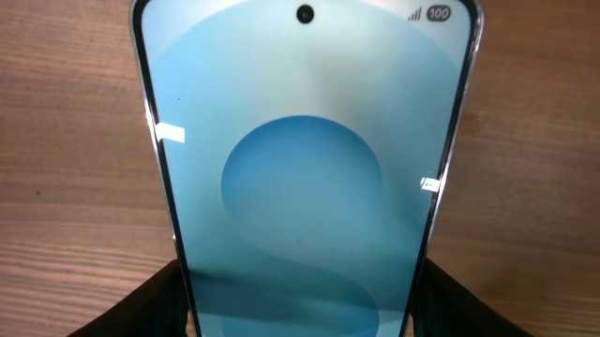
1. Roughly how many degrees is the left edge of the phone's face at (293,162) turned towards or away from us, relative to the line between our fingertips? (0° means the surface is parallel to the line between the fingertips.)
1° towards us
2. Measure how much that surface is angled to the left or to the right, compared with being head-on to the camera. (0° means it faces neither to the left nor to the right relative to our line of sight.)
0°
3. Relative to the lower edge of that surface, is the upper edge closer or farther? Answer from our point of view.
closer
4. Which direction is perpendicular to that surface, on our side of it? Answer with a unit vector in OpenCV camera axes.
(0.01, 0.36, -0.93)
